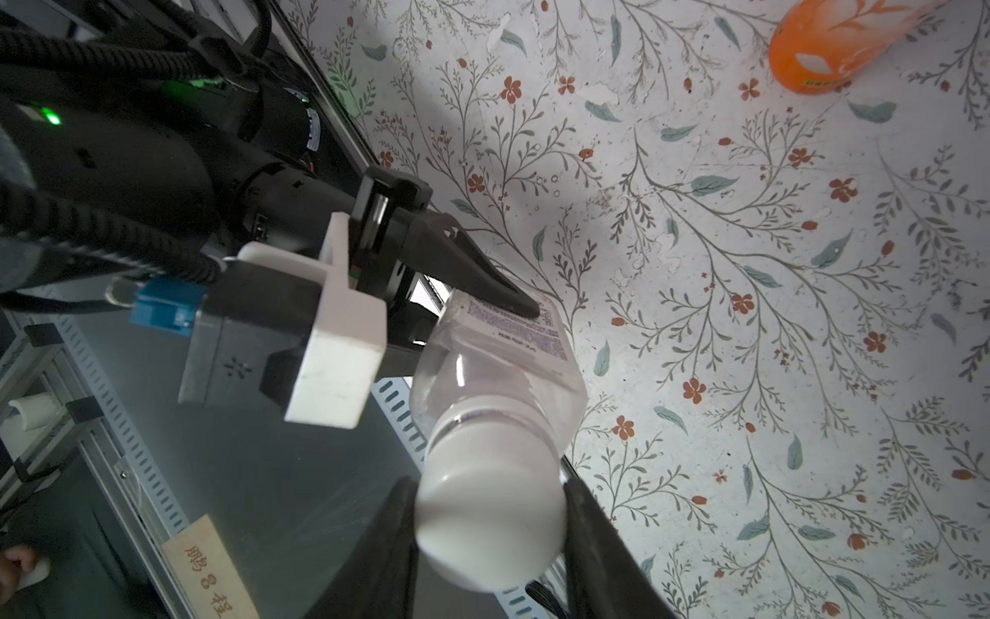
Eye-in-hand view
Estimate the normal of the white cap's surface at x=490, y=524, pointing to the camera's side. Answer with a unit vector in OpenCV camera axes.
[0.00, 0.15, -0.99]
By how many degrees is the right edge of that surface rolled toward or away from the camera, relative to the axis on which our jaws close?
0°
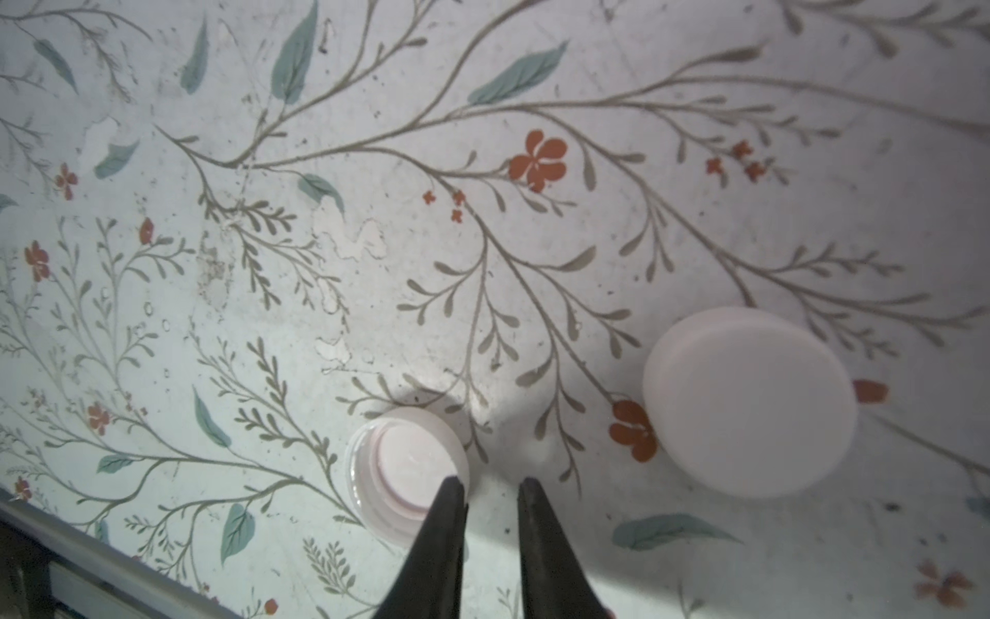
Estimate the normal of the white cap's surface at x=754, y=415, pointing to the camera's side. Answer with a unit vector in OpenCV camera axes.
[-0.25, 0.09, -0.96]
